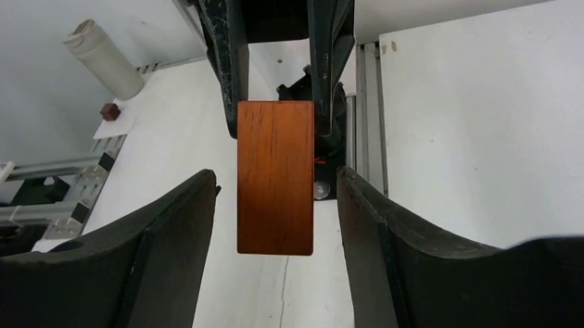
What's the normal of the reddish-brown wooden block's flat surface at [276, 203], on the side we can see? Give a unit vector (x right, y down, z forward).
(-0.05, 0.16, -0.99)
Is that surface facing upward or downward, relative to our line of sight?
Down.
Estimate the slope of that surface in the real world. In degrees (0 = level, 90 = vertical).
45°.
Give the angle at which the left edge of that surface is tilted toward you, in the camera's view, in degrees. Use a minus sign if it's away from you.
-5
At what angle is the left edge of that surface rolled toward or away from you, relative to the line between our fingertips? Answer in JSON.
{"direction": "away", "degrees": 3}
